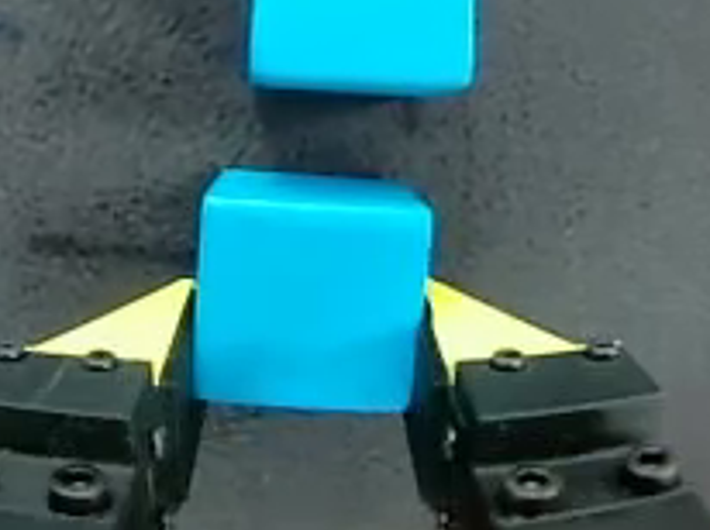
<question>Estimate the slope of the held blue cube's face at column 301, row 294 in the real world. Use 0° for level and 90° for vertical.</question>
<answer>6 degrees.</answer>
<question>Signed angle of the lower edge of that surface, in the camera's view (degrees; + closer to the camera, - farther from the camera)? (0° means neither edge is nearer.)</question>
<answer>-18</answer>
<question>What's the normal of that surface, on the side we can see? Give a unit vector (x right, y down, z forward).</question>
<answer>x=0.09, y=0.27, z=-0.96</answer>
